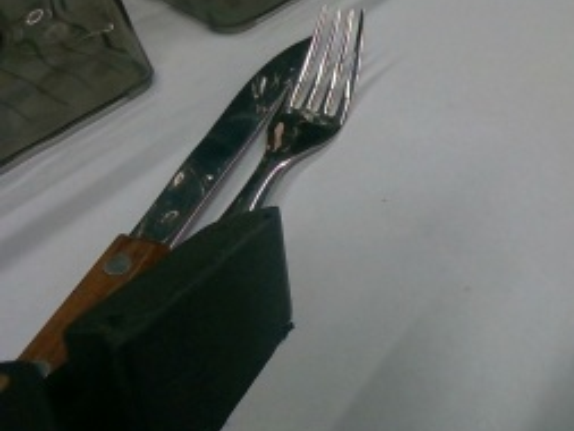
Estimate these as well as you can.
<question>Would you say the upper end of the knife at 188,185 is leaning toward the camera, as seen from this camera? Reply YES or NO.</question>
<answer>NO</answer>
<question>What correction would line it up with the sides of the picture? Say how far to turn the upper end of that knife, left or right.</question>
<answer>Turn it left by 40°</answer>
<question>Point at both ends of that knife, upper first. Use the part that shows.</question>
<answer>308,42 and 37,366</answer>
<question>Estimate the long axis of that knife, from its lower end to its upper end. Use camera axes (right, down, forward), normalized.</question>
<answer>x=0.40, y=-0.73, z=0.55</answer>
